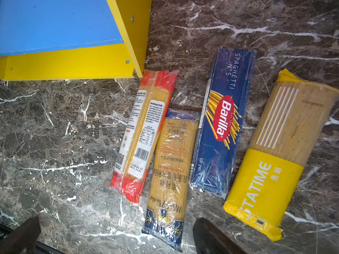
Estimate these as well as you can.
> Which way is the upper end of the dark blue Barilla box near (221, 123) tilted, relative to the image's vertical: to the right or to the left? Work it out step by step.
Ends: upper (237, 44); lower (207, 192)
Result: Right.
